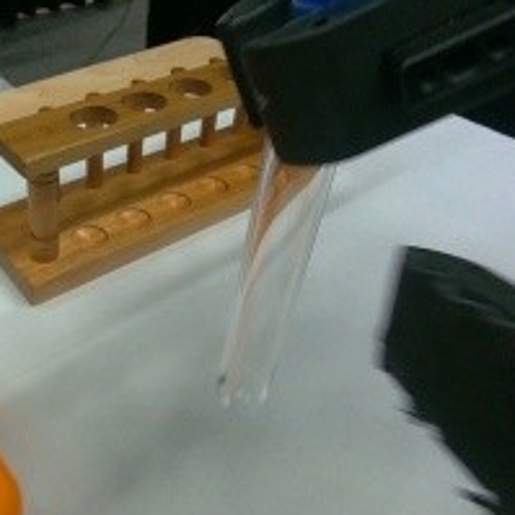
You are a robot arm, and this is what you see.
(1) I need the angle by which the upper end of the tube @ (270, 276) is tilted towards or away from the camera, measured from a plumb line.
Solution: Away from the camera by 2°.
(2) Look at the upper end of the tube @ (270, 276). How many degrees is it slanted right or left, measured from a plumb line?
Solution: Left by 2°.
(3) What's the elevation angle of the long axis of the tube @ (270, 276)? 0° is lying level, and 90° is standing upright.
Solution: 87°.
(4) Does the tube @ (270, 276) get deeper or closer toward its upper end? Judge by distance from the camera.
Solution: Closer.
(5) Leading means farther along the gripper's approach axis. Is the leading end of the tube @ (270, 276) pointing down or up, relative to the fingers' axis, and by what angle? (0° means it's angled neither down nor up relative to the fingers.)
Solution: Down by 69°.
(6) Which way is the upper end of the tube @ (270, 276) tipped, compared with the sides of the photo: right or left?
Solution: Right.
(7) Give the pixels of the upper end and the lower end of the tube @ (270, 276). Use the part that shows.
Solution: (303, 142) and (238, 408)
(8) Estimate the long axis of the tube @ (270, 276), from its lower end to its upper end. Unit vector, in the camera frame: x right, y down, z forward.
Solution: [0.16, -0.78, -0.61]
